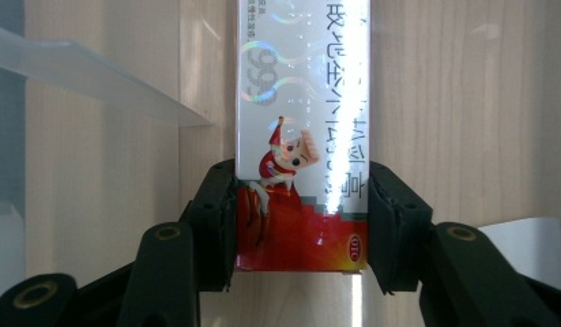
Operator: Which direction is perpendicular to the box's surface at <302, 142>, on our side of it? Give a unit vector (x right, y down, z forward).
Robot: x=-0.01, y=0.02, z=-1.00
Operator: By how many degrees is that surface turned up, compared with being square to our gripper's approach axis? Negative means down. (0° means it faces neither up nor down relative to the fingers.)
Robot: 17
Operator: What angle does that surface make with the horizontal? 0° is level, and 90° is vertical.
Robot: 0°
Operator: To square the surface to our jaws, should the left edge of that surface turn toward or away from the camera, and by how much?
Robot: turn it toward the camera by 3°
